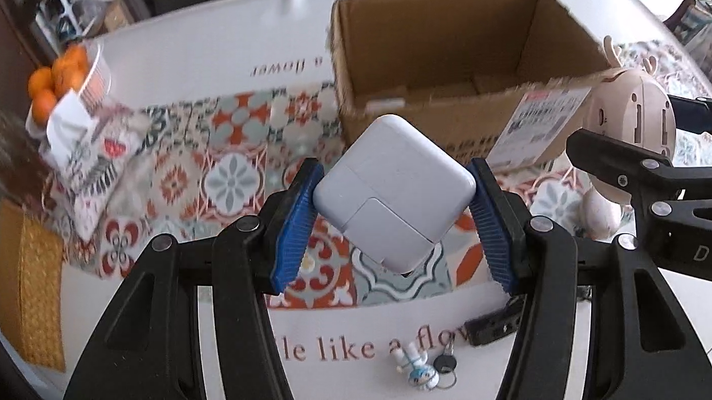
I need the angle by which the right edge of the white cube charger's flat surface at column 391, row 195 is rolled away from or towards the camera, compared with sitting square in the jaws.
towards by 1°
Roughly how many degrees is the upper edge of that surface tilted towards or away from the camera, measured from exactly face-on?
towards by 1°
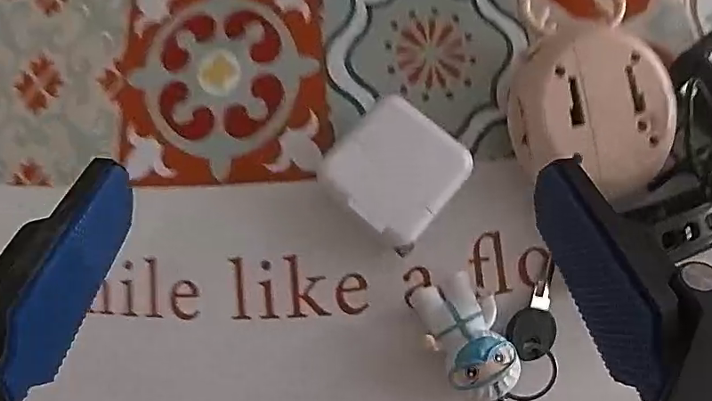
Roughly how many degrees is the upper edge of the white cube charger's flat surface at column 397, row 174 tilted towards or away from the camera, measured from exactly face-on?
away by 11°
